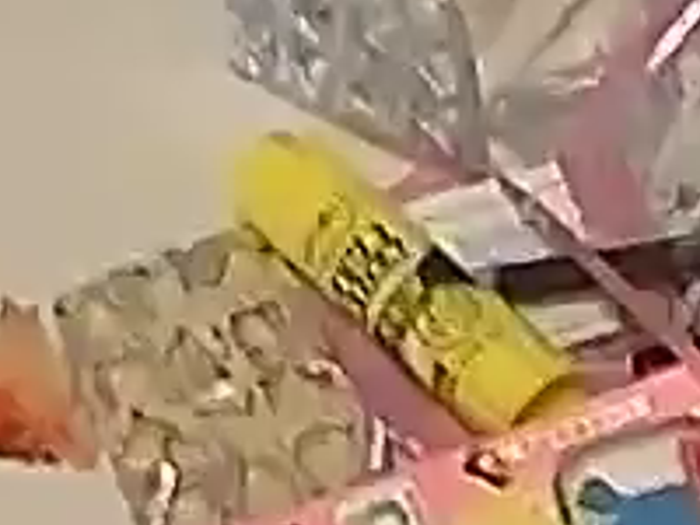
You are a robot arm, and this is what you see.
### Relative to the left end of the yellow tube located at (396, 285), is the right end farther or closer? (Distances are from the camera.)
closer

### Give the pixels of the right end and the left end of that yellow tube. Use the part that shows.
(549, 417) and (245, 150)

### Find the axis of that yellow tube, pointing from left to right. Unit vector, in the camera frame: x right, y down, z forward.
[0.63, 0.56, -0.53]

